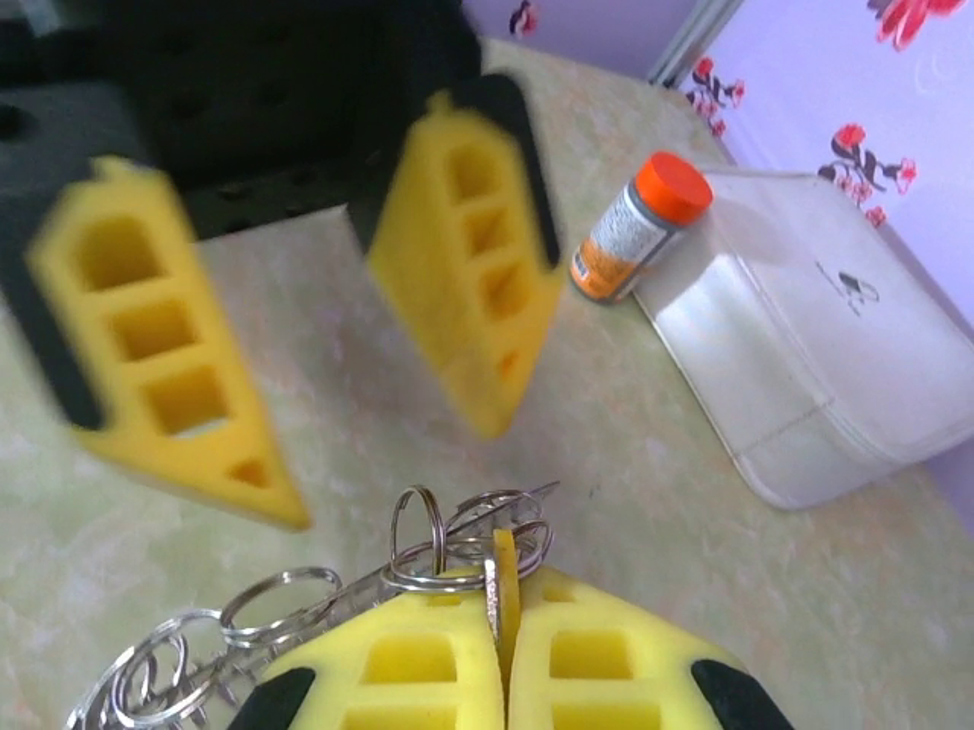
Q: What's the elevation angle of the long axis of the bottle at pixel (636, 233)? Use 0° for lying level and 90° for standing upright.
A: 87 deg
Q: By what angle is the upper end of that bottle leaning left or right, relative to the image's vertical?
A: right by 40 deg
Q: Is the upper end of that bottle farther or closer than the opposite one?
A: closer
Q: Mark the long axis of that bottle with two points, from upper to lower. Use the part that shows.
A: (692, 165) and (584, 295)
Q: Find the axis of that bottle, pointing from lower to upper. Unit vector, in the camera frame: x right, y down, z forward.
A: x=0.42, y=-0.56, z=-0.72
